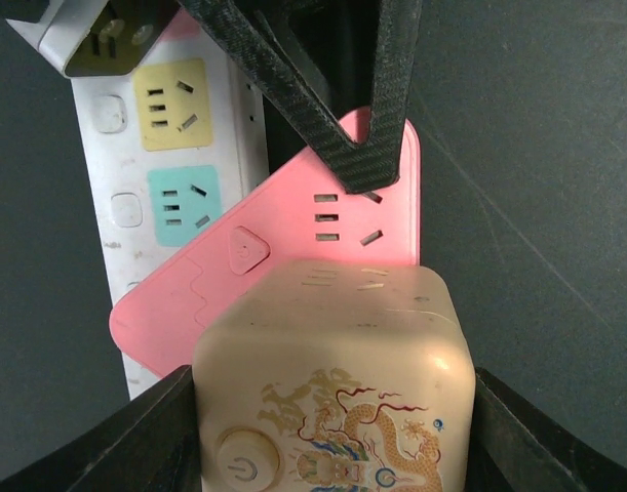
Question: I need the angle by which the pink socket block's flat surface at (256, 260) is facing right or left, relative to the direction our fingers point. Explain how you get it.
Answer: Normal (right, down, forward): (-0.23, 0.19, -0.95)
Fingers: (0.05, -0.42, 0.90)
Result: left by 11°

